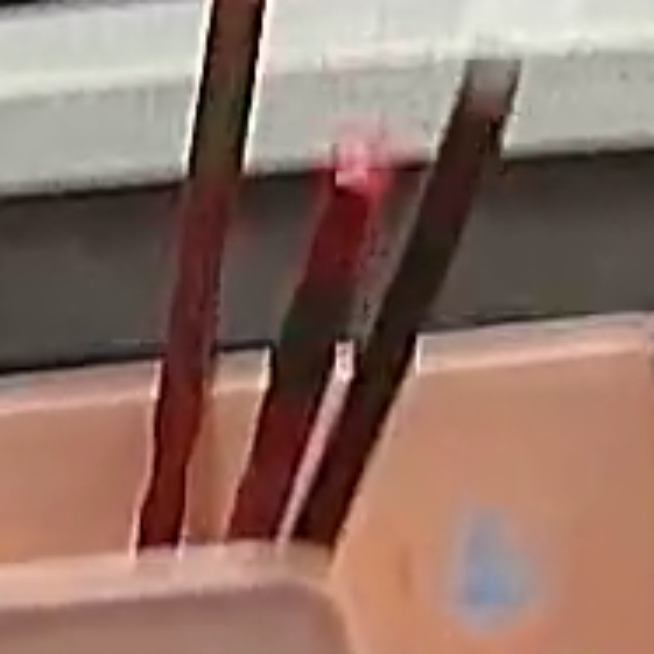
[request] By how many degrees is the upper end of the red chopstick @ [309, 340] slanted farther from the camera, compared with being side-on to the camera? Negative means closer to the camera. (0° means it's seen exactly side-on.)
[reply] -44
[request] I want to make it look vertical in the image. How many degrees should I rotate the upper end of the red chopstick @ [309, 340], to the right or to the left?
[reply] Turn it 17 degrees left.
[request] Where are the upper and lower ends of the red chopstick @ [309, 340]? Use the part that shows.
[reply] [370, 135] and [247, 546]
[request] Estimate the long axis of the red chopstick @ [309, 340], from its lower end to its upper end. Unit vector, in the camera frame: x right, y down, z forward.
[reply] (0.22, -0.70, -0.68)
